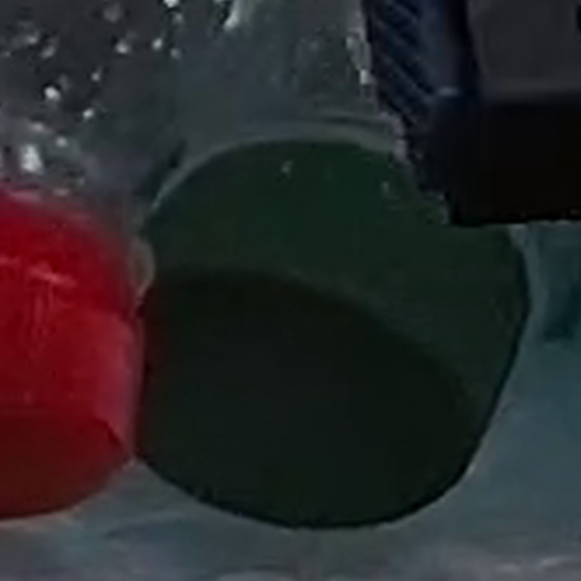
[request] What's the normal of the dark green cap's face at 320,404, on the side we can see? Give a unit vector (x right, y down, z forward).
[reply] [-0.15, 0.53, -0.83]
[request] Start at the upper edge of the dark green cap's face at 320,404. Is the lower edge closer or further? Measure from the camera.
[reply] Further.
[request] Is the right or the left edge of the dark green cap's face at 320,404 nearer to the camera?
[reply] Right.
